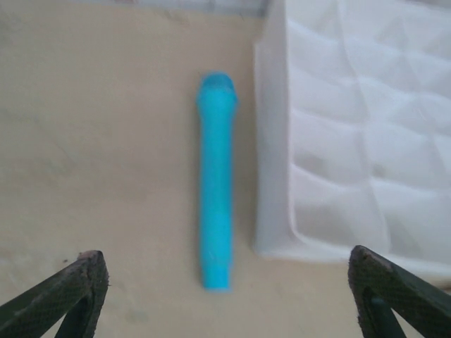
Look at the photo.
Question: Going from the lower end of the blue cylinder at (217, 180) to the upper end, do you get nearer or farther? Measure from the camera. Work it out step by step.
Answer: Ends: upper (218, 72); lower (216, 291)
Axis, lower to upper (right, down, forward): (0.00, -0.94, 0.33)
Result: farther

